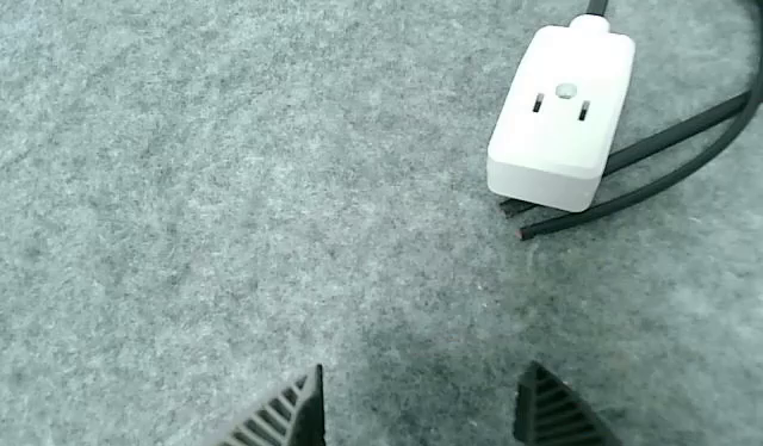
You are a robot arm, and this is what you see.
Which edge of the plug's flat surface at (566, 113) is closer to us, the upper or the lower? Lower
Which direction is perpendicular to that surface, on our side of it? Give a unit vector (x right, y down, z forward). x=-0.16, y=-0.44, z=-0.88
